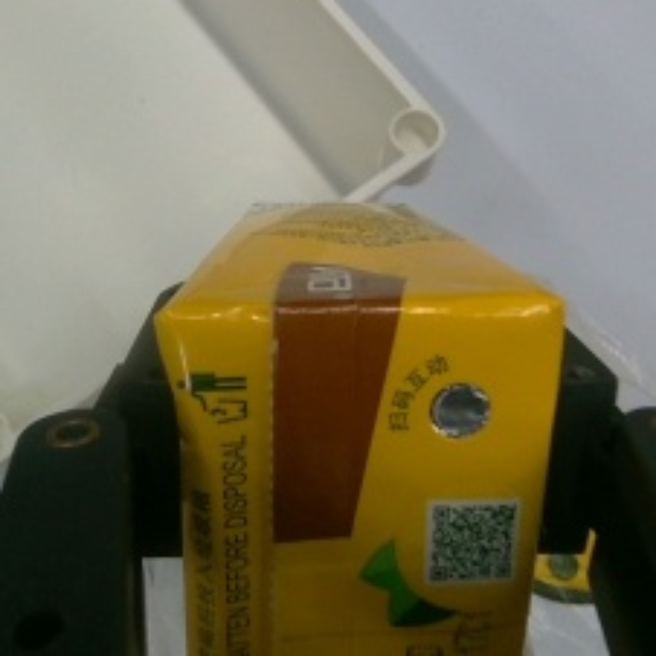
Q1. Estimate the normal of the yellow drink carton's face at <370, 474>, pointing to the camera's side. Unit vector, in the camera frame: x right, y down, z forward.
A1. x=0.04, y=0.26, z=-0.97

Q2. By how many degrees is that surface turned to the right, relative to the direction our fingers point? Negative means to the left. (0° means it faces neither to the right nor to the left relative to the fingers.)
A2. 0

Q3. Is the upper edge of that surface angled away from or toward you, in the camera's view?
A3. Toward

